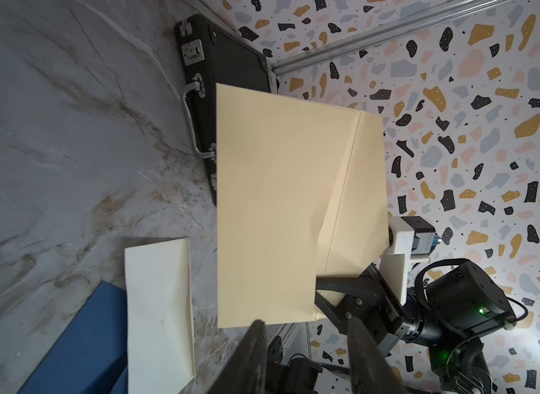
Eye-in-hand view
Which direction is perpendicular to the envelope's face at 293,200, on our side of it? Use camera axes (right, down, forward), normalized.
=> (0.05, 0.30, -0.95)
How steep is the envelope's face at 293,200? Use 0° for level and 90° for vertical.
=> 58°
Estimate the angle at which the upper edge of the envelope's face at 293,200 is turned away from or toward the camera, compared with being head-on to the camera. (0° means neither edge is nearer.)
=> toward the camera by 18°
